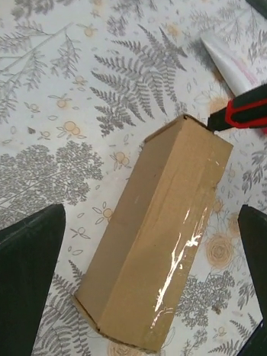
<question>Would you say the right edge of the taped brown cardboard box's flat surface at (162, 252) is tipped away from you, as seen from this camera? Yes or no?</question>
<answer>Yes.</answer>
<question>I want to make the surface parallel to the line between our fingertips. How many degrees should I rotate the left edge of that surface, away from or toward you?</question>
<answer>Turn it 23° away from me.</answer>
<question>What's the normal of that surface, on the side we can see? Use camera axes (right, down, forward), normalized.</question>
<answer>x=0.32, y=-0.13, z=-0.94</answer>
